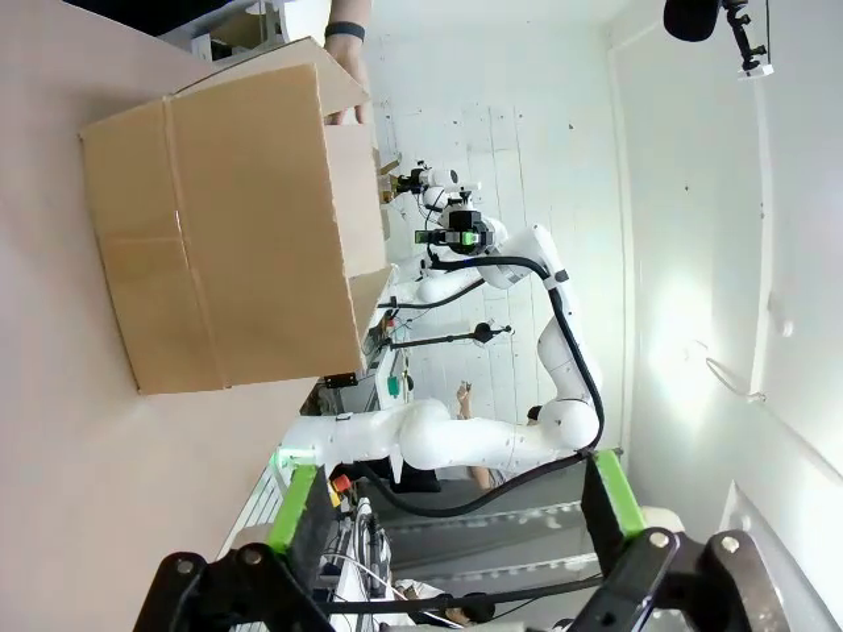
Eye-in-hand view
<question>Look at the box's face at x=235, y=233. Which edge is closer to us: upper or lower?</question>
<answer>upper</answer>
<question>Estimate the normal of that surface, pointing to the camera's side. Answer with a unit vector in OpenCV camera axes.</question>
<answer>x=-0.05, y=0.33, z=-0.94</answer>
